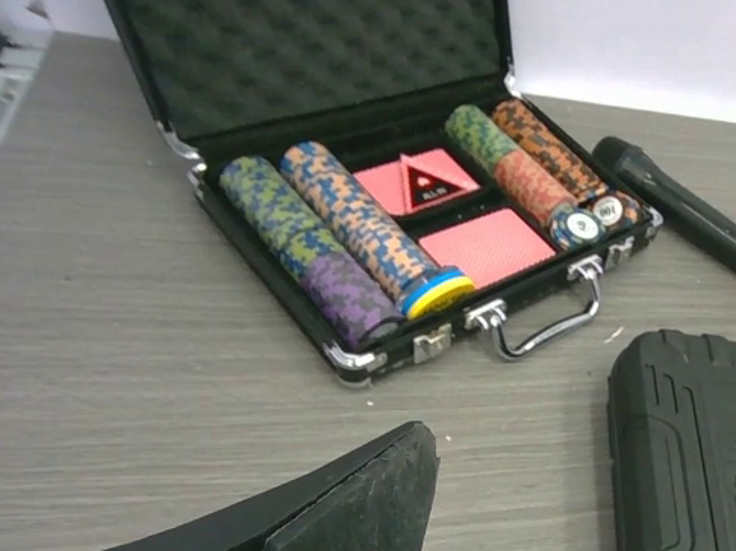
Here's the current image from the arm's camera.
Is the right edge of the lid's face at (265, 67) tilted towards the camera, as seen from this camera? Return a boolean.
false
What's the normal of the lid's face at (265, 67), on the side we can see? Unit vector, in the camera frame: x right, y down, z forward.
(0.46, 0.32, -0.83)
